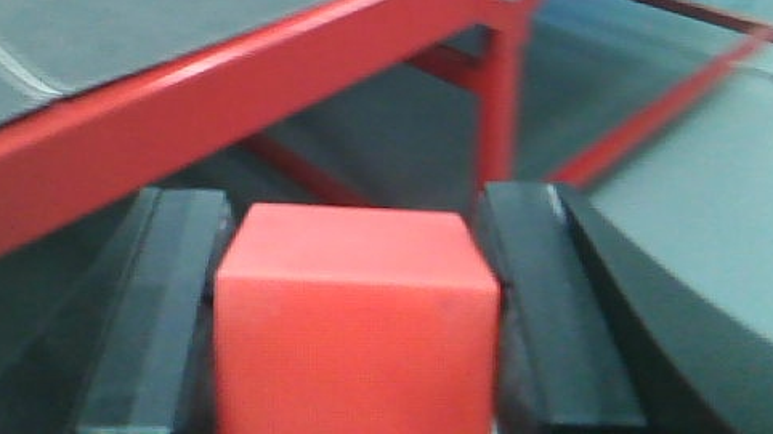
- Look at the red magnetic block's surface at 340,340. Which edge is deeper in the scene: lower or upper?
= the lower edge
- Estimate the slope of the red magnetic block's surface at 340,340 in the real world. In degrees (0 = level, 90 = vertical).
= 67 degrees
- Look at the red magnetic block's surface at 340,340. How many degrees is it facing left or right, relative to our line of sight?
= 6 degrees left
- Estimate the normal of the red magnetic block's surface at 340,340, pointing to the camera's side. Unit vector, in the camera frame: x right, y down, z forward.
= x=-0.04, y=0.29, z=-0.96
